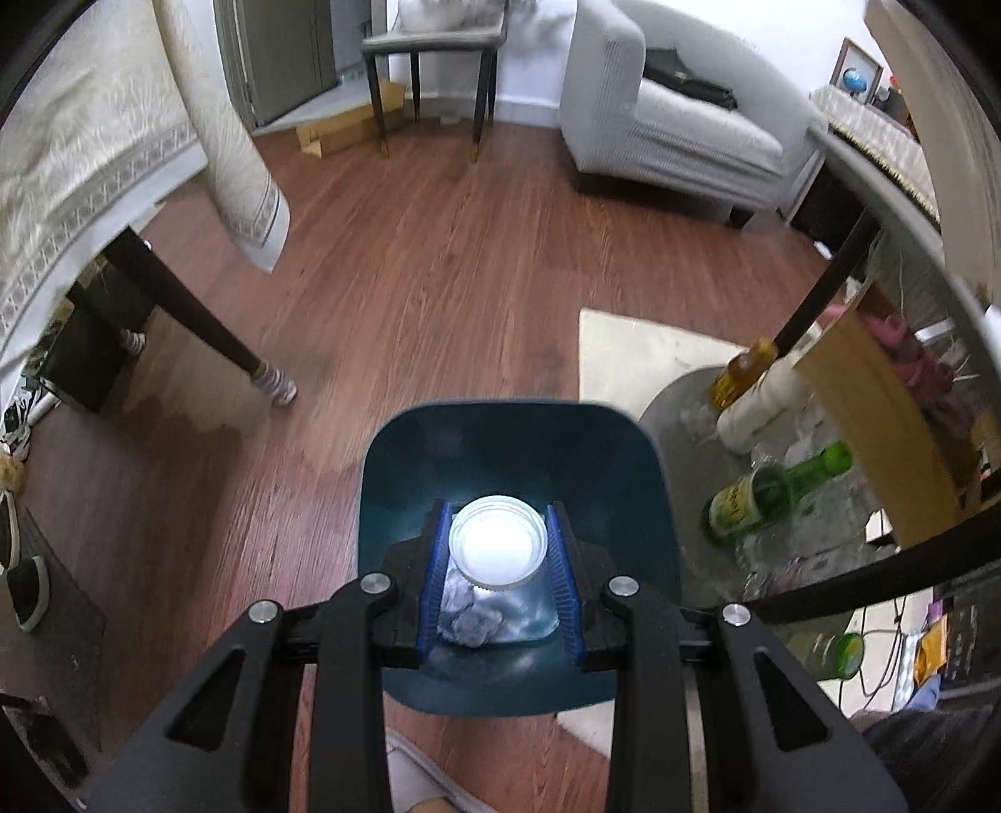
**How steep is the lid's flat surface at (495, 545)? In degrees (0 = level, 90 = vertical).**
13°

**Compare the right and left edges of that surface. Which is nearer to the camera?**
right

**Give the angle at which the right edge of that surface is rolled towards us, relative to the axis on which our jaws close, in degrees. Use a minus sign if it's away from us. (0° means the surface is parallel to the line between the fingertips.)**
10

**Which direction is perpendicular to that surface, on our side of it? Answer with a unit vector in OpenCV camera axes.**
(-0.15, -0.42, -0.89)

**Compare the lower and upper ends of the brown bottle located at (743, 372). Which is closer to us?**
upper

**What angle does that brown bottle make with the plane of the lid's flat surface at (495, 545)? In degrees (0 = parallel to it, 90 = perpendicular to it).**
67°

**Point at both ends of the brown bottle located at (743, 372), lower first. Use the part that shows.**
(712, 402) and (773, 341)

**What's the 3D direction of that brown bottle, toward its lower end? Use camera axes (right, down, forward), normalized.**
(-0.22, 0.54, 0.81)

